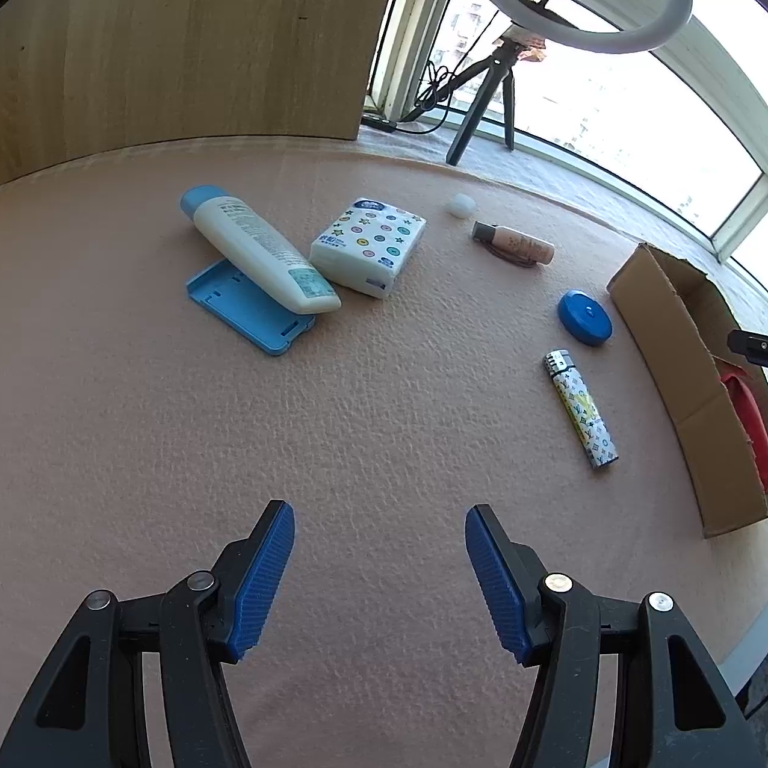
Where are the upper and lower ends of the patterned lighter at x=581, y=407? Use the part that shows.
x=552, y=351 and x=607, y=464
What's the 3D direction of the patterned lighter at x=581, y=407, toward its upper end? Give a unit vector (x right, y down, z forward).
[-0.30, -0.85, 0.44]
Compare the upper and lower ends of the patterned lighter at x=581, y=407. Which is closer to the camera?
lower
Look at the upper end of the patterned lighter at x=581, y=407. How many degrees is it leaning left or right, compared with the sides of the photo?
26 degrees left
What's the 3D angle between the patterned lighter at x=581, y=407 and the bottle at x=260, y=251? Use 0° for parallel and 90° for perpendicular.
28 degrees
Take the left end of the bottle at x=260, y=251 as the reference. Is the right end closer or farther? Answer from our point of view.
closer
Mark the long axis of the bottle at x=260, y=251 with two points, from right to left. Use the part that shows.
x=330, y=317 and x=190, y=187
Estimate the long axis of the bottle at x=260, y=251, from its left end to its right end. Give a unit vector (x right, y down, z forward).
[0.70, 0.69, -0.19]
